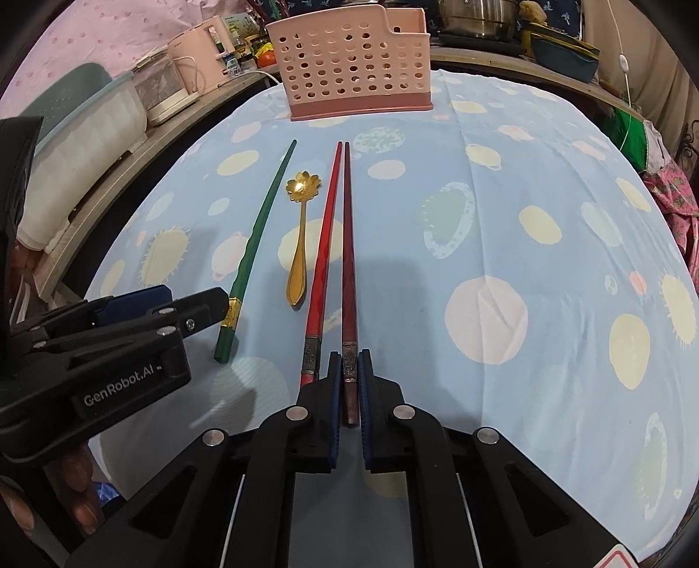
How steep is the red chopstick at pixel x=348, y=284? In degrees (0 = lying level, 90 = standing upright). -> 2 deg.
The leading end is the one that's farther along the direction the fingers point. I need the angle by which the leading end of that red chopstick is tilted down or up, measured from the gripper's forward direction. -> Up by 41 deg.
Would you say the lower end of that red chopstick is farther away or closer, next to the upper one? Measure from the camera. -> Closer.
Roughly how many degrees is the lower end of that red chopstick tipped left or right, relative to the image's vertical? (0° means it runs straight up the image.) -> Right by 1 deg.
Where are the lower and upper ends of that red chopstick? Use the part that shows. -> x=350, y=427 and x=347, y=142
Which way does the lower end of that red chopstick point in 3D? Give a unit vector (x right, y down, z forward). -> (0.01, 0.81, -0.59)
